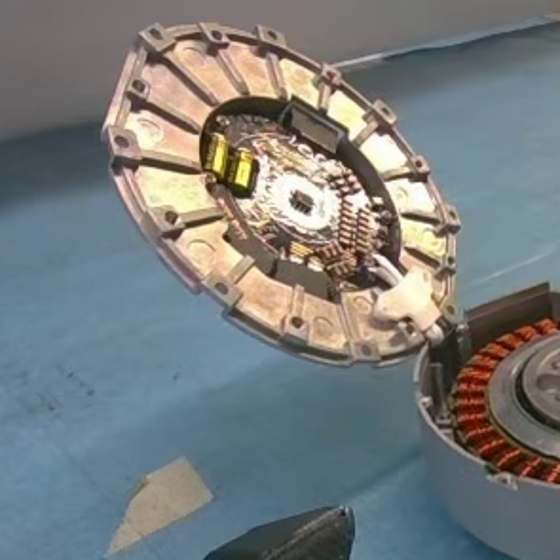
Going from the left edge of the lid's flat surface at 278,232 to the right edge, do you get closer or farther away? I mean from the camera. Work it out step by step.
Normal (right, down, forward): x=0.45, y=-0.51, z=-0.73
Result: farther away
